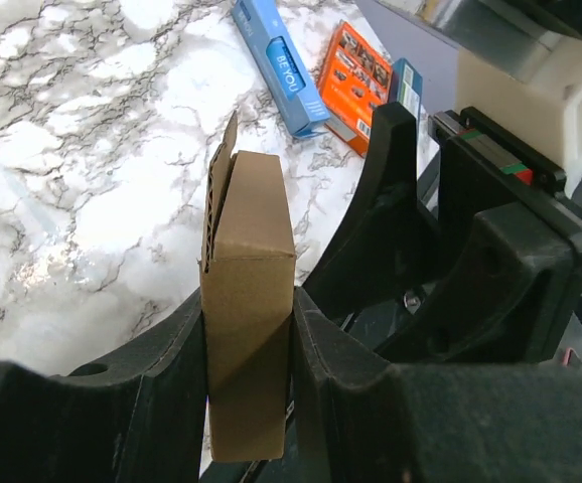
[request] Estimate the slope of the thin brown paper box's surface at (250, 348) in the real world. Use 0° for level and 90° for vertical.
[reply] 48°
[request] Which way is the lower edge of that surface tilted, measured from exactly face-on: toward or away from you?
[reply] away
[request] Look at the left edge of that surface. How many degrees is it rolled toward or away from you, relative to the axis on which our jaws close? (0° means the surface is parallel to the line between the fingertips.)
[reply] 5° toward
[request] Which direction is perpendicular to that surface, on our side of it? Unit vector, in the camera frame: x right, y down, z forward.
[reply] [0.14, 0.34, -0.93]
